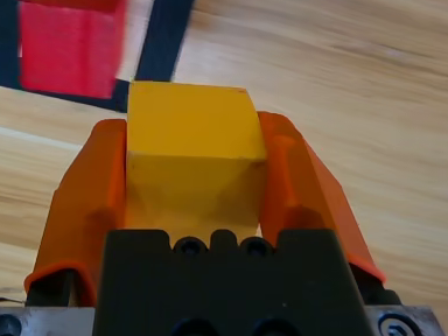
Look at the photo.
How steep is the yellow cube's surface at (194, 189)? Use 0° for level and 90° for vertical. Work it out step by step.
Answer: Normal (right, down, forward): [0.13, 0.62, -0.77]
Up: [0.06, 0.59, -0.81]
Result: 5°
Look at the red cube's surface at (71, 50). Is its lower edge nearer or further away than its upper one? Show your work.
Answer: Normal (right, down, forward): [0.09, 0.64, -0.76]
Result: Further away
